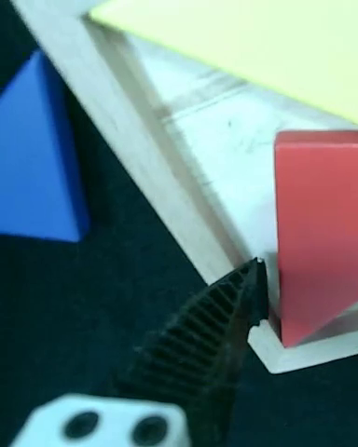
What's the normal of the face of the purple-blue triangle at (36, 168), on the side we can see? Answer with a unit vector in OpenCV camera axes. [-0.23, 0.54, -0.81]
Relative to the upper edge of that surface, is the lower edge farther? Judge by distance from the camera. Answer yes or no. Yes
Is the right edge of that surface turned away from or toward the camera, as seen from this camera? Toward
